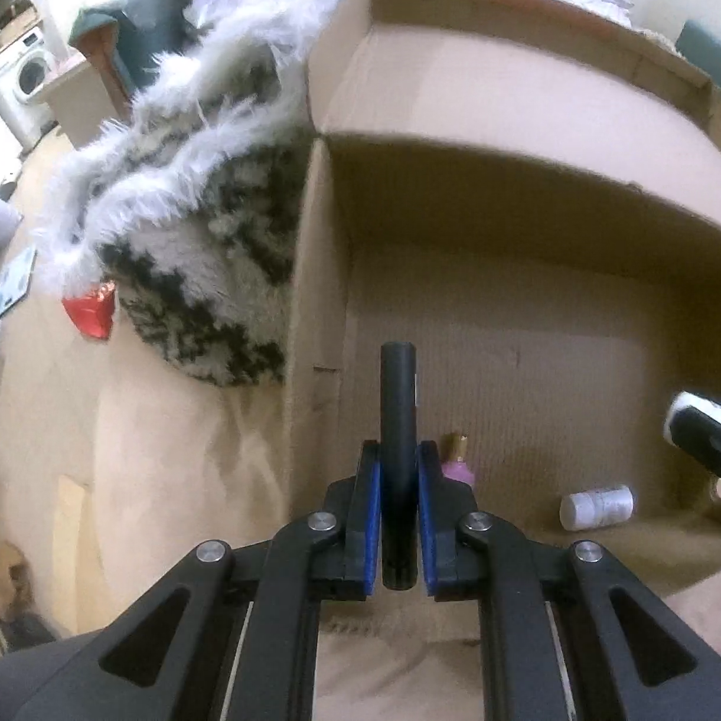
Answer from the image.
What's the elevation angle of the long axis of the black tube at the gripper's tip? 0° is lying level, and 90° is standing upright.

13°

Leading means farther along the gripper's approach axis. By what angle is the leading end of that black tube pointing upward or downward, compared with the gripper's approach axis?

65° up

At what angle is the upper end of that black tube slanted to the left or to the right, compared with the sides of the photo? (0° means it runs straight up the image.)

0°

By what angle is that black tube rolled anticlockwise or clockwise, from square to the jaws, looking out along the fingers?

0°

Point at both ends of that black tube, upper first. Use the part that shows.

x=399, y=342 and x=398, y=589

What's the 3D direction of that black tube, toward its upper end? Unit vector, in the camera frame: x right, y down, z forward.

[0.02, -0.99, 0.14]

